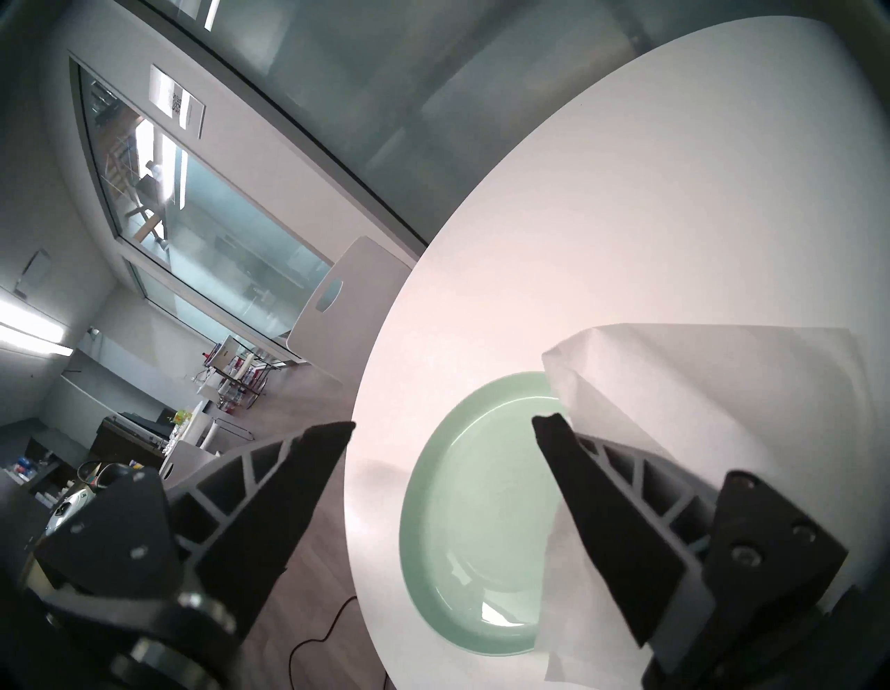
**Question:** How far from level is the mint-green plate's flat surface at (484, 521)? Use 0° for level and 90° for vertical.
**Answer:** 4°

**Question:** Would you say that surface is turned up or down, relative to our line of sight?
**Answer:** Up

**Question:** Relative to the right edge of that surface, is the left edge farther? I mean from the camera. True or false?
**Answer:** True

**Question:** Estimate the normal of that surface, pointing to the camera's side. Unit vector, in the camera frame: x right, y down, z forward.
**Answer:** [-0.72, -0.49, -0.49]

